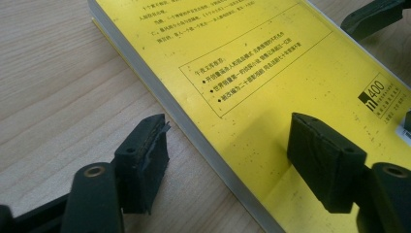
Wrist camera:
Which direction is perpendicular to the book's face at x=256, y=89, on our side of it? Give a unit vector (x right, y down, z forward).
[0.26, -0.39, -0.88]
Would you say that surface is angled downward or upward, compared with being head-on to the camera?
Up.
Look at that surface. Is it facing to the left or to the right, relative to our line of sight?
Right.
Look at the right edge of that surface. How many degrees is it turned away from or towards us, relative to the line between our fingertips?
15 deg away.
